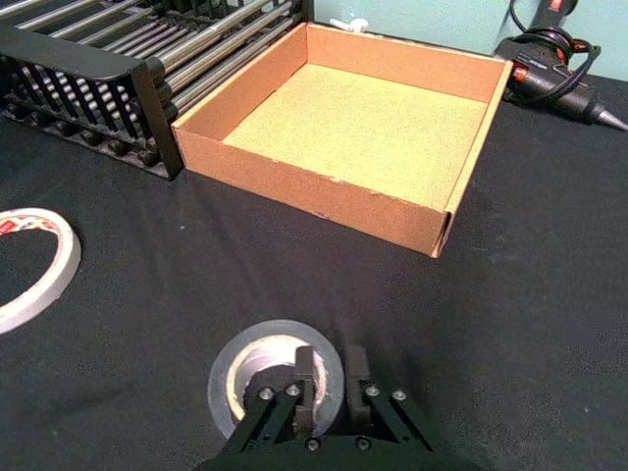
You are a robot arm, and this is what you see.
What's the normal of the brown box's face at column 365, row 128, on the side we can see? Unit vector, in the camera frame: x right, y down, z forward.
x=-0.03, y=-0.65, z=-0.76
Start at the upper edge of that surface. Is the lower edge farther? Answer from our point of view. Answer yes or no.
no
